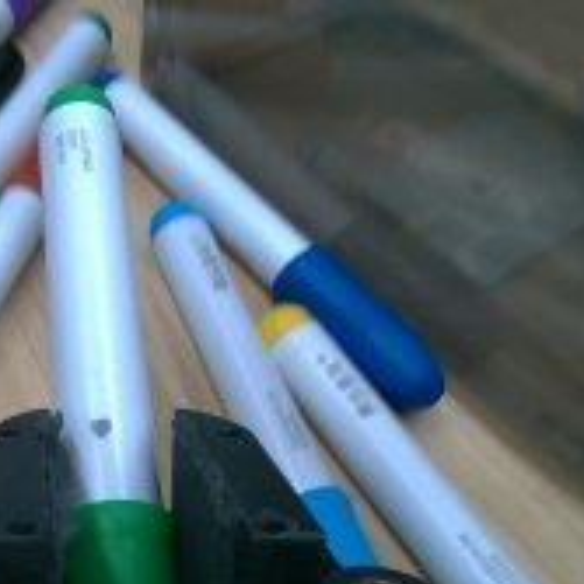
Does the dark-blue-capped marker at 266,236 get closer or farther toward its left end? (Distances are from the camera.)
Farther
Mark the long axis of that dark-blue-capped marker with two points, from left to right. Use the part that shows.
97,81 and 438,396
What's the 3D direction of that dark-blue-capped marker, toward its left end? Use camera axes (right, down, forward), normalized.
[-0.66, -0.65, 0.39]
